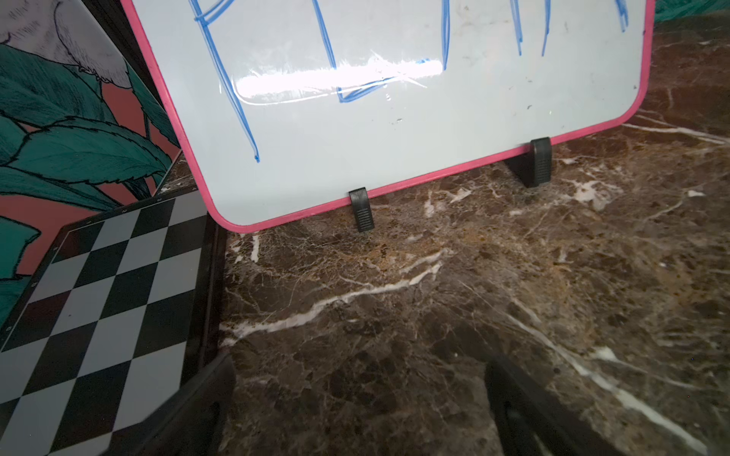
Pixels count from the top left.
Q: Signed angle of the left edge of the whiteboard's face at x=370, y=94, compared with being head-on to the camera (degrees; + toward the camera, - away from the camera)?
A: 9
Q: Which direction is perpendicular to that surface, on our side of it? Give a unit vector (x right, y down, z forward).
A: x=0.13, y=0.30, z=-0.94
